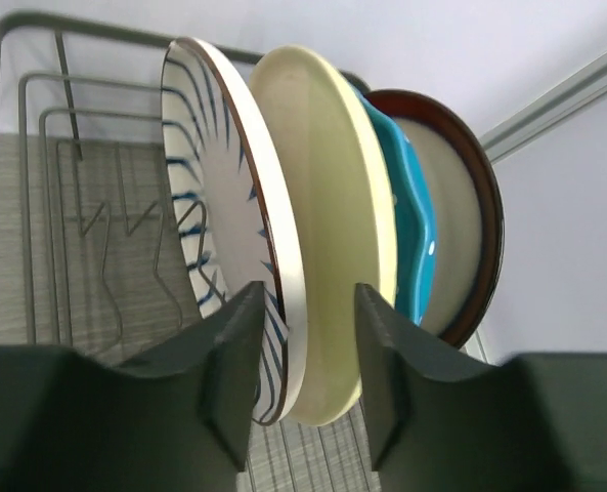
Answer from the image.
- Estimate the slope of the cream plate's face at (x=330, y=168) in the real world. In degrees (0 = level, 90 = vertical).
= 88 deg
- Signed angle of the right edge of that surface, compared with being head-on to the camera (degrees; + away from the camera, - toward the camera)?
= -54
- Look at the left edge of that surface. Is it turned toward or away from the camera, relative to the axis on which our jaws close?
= away
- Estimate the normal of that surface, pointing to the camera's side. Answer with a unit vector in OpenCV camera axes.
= x=-0.85, y=0.06, z=-0.53
